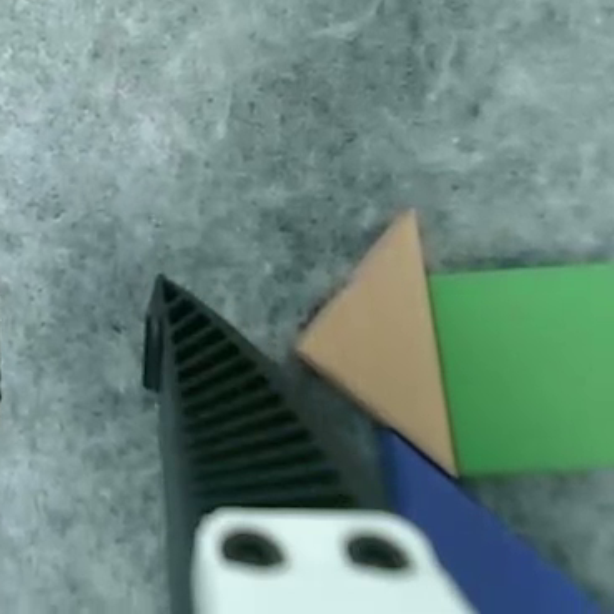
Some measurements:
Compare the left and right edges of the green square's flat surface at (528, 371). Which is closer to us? left
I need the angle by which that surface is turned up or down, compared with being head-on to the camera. 1° up
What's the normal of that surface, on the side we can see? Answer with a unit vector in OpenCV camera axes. [0.18, -0.08, -0.98]
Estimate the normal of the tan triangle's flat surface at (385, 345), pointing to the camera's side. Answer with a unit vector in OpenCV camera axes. [0.20, -0.10, -0.97]
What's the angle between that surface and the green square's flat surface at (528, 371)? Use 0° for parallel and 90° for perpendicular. 2°
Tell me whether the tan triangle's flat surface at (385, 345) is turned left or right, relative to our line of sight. right
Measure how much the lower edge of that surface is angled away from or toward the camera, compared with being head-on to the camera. 3° toward
